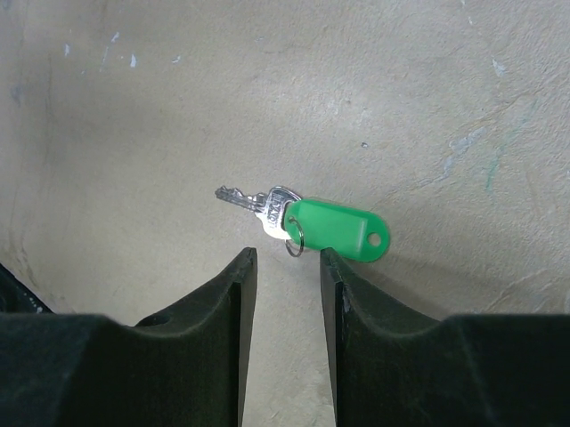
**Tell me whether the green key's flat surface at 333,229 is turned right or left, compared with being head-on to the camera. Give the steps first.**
Normal (right, down, forward): [-0.49, 0.13, -0.86]
Result: left

